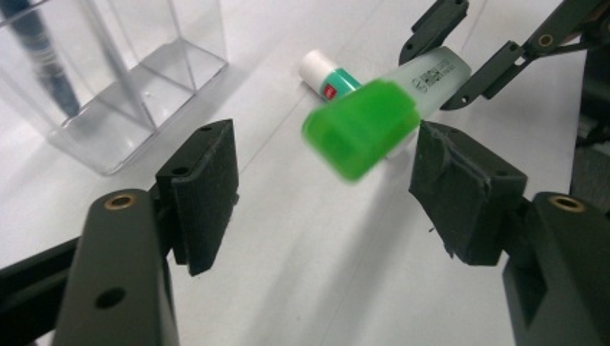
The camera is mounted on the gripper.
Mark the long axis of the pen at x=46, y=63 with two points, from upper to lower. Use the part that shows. x=13, y=0 and x=73, y=116
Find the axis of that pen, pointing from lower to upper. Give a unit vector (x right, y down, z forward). x=0.20, y=-0.61, z=-0.77
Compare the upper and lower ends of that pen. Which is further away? lower
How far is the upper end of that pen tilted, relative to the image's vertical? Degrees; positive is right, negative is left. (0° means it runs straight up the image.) -27
